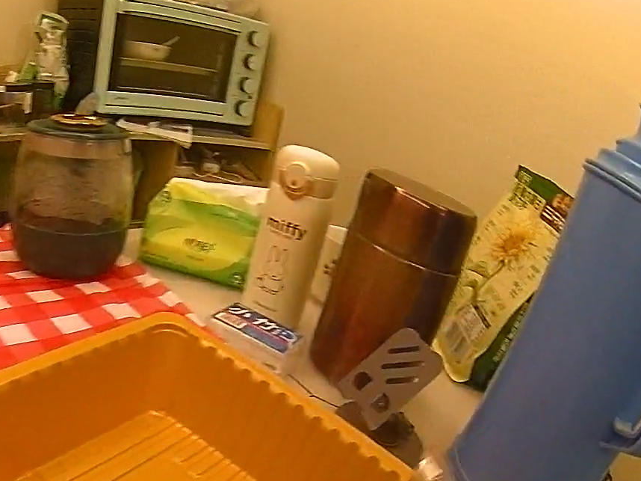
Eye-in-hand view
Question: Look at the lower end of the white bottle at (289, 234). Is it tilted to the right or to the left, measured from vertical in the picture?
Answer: Left

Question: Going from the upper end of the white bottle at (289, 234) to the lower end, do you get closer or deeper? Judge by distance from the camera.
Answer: Deeper

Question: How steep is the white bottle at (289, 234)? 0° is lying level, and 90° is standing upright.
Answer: 89°

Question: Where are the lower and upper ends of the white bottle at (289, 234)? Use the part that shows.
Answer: (265, 319) and (311, 148)

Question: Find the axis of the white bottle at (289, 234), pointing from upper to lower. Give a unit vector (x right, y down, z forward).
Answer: [-0.30, 0.91, 0.28]

